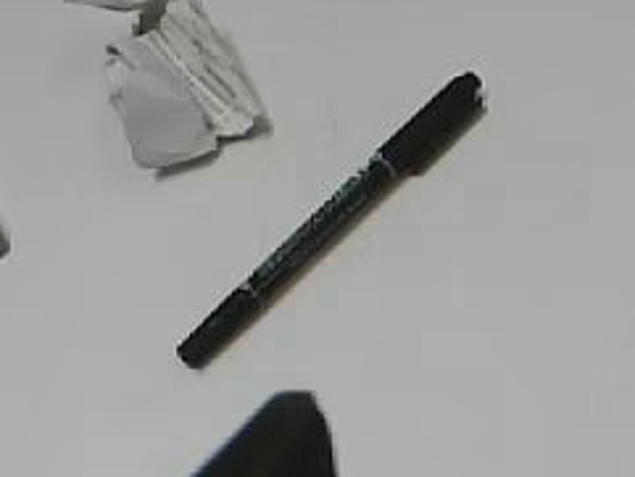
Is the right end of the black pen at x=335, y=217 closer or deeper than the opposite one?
Deeper

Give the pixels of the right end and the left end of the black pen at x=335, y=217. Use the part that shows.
x=479, y=82 and x=182, y=359

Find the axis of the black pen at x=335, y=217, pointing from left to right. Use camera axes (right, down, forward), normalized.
x=0.68, y=-0.65, z=0.34

